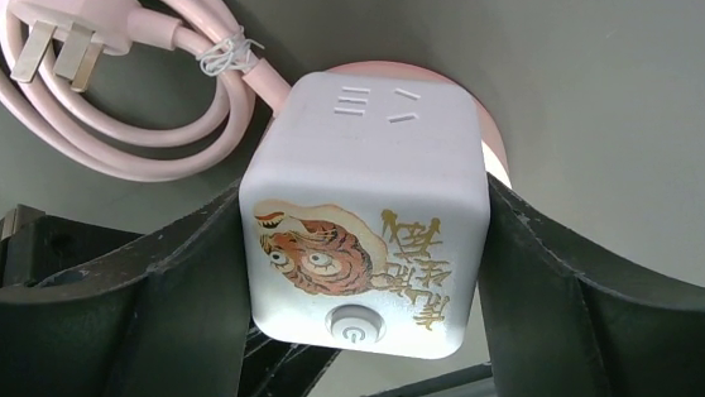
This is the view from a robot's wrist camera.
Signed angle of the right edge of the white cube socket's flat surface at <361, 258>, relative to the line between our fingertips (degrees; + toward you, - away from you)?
5
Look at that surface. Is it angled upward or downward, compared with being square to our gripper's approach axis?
Upward.
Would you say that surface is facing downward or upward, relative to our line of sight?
Downward.
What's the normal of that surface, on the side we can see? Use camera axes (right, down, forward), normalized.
[-0.13, 0.57, -0.81]
